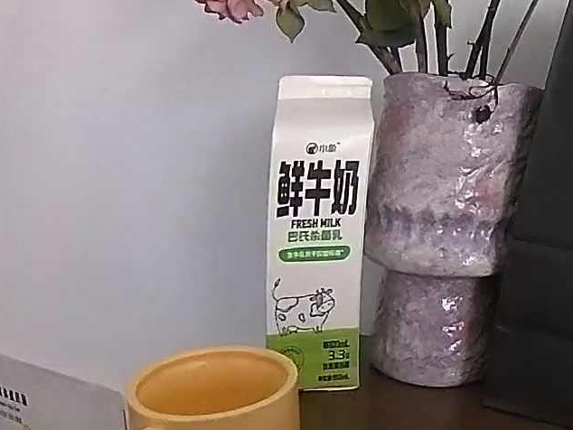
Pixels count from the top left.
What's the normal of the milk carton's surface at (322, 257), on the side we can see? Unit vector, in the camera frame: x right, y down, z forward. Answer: (0.02, 0.14, -0.99)
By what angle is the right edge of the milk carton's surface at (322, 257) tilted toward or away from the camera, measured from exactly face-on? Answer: away by 4°
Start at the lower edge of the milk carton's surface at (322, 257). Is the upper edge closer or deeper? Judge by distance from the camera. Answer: closer
